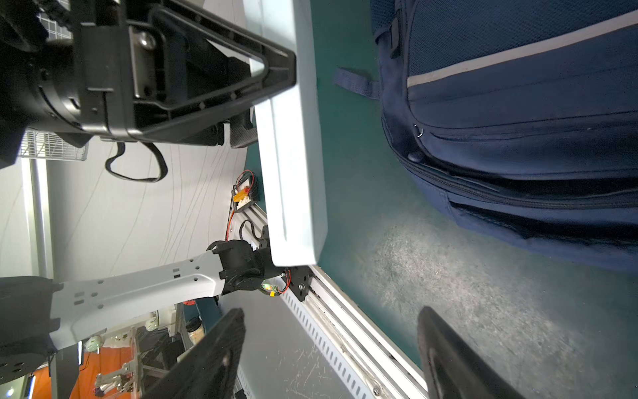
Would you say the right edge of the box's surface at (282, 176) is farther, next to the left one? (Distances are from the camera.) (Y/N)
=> N
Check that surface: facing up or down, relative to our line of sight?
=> down
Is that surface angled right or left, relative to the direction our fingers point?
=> left
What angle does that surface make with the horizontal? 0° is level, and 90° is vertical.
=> 32°
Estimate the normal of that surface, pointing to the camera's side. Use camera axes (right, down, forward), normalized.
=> (-0.28, 0.23, -0.93)
